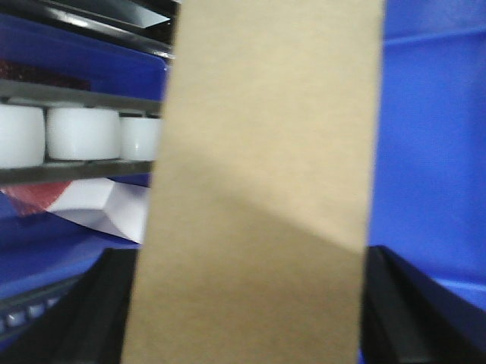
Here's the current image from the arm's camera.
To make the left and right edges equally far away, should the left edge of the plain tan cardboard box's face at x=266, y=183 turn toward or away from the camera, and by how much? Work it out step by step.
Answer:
Normal (right, down, forward): [-0.12, -0.08, -0.99]
Result: turn it 3° toward the camera
